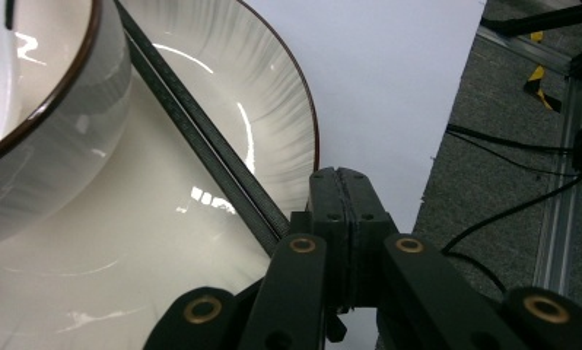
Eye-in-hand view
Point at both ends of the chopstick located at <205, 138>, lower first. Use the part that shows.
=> <283, 245> and <108, 4>
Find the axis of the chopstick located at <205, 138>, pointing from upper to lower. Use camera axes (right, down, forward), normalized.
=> x=0.60, y=0.77, z=-0.21
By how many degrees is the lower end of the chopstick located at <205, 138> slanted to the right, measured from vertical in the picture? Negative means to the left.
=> 36
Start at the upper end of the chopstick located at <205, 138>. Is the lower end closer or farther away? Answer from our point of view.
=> Closer.
